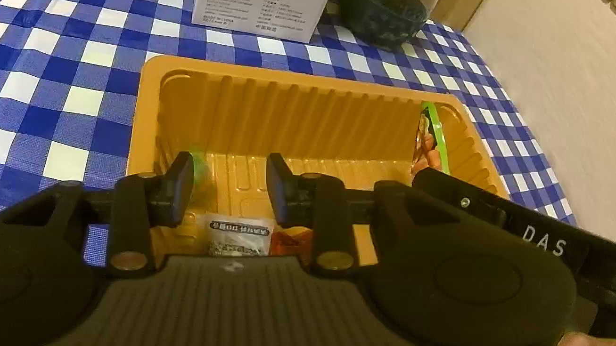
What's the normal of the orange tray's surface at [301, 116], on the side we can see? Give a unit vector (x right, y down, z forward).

(0.29, 0.70, -0.65)

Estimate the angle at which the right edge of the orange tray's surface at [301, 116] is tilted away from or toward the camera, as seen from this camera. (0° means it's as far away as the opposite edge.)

21° away.

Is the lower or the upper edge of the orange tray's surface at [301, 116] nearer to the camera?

Upper.

